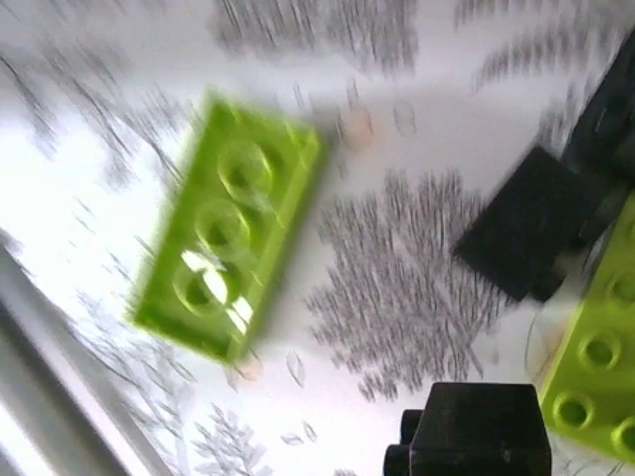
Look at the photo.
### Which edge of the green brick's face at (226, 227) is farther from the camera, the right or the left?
left

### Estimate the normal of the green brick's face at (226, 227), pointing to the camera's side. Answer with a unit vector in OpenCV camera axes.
[-0.26, -0.06, -0.96]

